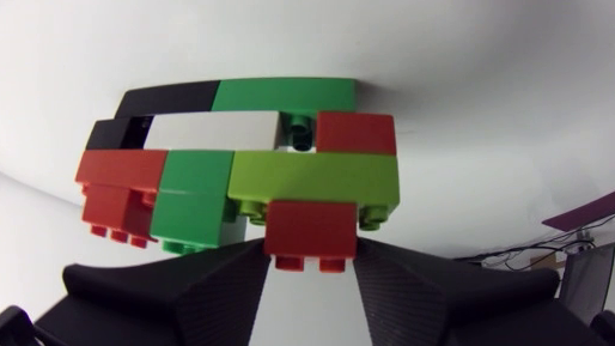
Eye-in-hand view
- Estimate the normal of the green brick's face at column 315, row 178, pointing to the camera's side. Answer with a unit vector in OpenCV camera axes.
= [-0.05, -0.26, -0.97]
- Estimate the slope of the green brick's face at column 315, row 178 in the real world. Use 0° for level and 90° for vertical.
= 79°
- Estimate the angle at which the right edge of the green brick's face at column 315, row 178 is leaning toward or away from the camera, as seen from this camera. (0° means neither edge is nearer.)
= toward by 1°
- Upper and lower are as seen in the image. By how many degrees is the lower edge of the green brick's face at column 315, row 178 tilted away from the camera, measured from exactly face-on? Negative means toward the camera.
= -14
